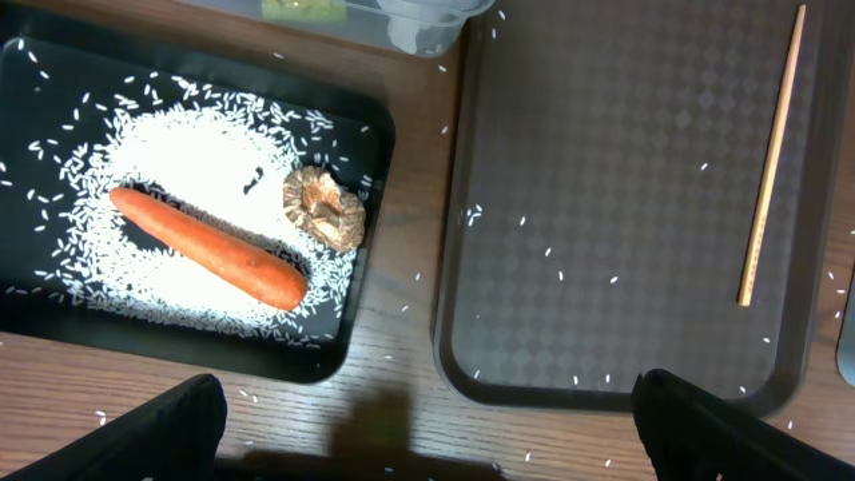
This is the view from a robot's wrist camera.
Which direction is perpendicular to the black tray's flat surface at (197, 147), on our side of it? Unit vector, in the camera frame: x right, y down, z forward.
x=0.10, y=0.05, z=-0.99
